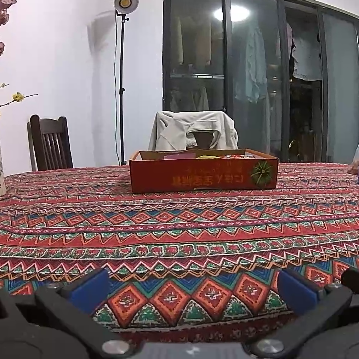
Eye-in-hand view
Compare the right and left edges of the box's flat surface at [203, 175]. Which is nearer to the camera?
left
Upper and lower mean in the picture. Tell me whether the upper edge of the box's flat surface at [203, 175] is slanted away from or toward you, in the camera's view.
toward
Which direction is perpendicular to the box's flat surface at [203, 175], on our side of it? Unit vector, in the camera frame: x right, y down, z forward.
x=0.08, y=0.25, z=-0.96
